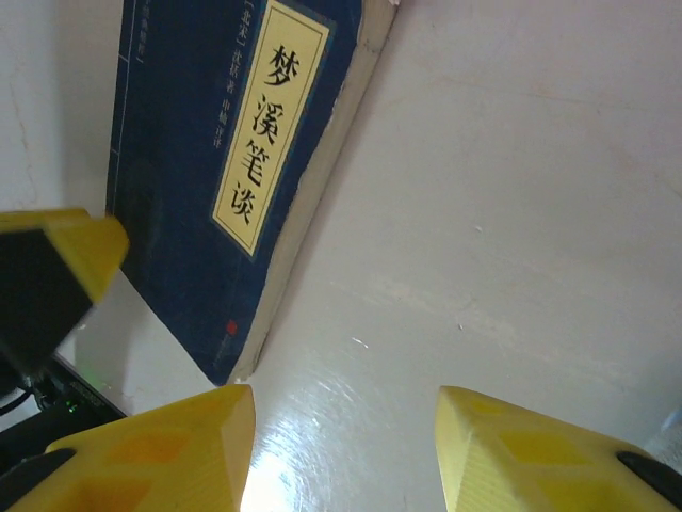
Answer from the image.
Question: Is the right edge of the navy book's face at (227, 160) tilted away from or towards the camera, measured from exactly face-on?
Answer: Towards.

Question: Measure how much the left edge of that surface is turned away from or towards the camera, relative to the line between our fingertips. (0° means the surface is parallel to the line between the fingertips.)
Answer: 34° away.

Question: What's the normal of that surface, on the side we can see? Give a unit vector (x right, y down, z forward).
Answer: [-0.57, 0.24, -0.79]

